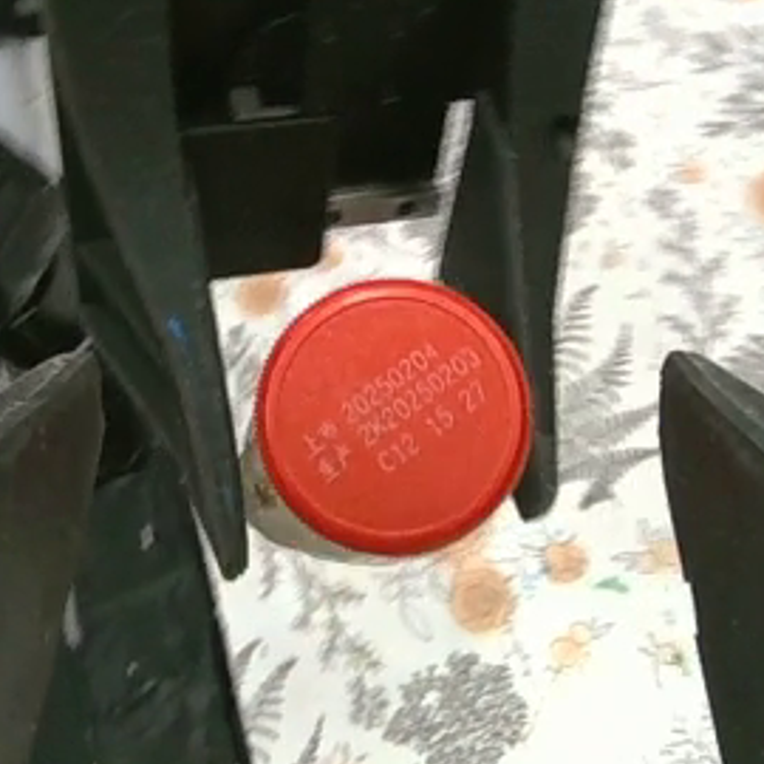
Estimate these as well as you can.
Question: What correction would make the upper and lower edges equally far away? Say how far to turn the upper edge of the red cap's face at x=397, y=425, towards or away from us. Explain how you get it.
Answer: Normal (right, down, forward): (0.02, -0.08, -1.00)
Result: Turn it towards us by 3 degrees

